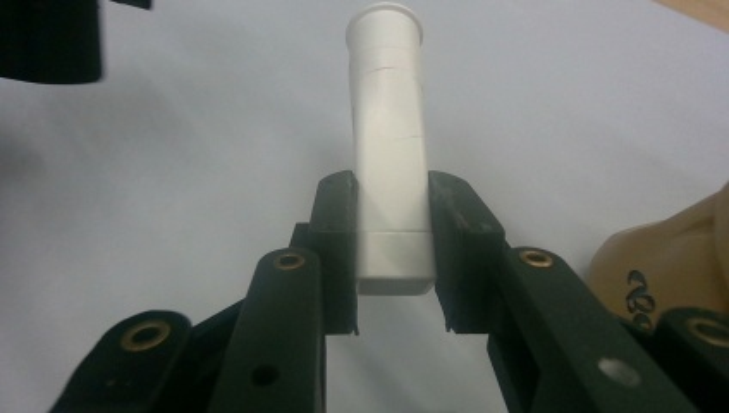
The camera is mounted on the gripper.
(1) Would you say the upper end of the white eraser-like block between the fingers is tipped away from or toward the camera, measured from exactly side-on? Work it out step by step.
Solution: Ends: upper (381, 3); lower (400, 294)
Axis, lower to upper (right, down, forward): x=-0.02, y=-0.91, z=0.40
Result: Away
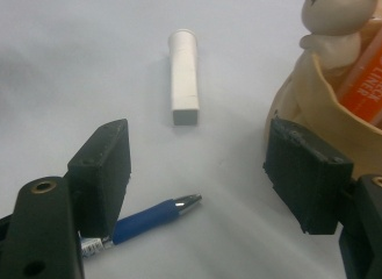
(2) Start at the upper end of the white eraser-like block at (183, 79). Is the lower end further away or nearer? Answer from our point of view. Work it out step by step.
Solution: Ends: lower (184, 125); upper (182, 29)
Axis, upper to lower (right, down, forward): x=0.03, y=0.83, z=-0.55
Result: Nearer
